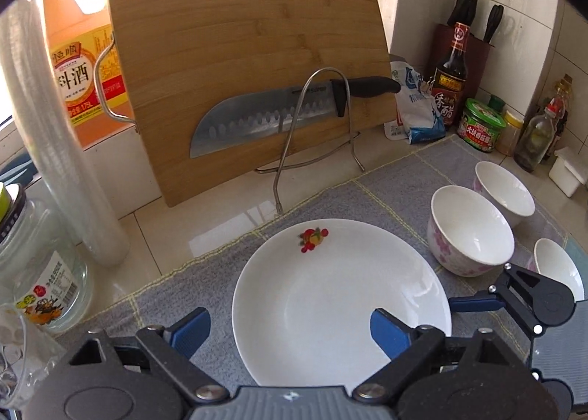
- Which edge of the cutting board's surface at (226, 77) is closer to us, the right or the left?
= The left edge.
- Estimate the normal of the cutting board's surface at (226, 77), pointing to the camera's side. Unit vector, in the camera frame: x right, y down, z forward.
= (0.59, 0.25, -0.77)
